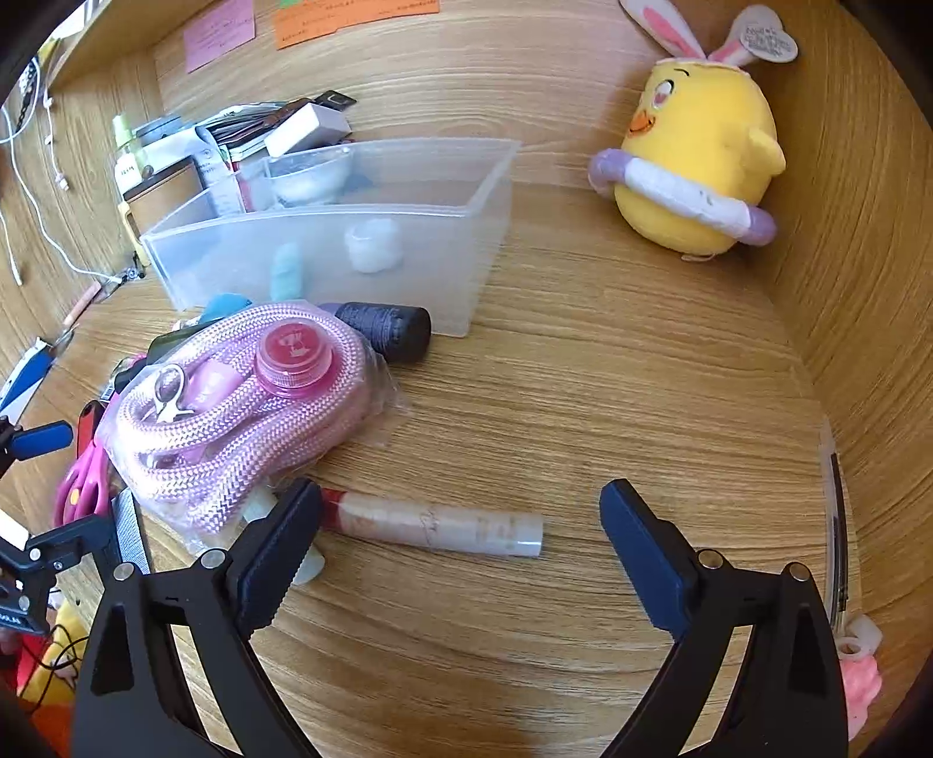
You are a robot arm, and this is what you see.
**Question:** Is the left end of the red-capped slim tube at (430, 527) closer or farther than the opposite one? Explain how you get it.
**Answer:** Ends: left (319, 506); right (542, 538)
Axis, right to left (right, down, forward): x=-0.99, y=-0.08, z=0.09
Result: Farther.

